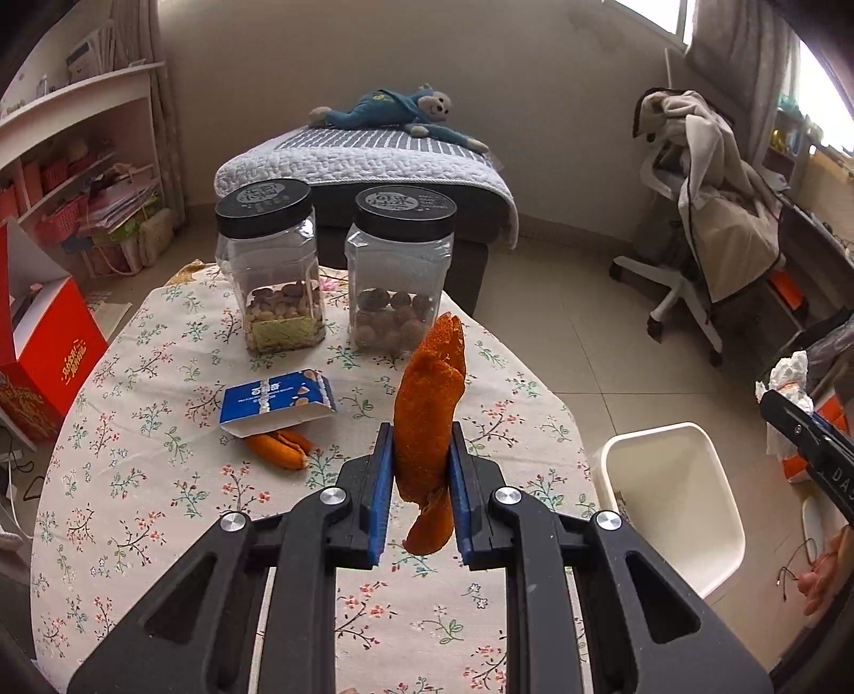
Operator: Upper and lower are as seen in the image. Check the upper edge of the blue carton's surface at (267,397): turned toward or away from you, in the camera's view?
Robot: Away
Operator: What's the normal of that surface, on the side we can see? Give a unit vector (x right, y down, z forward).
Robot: x=-0.04, y=-0.87, z=-0.50
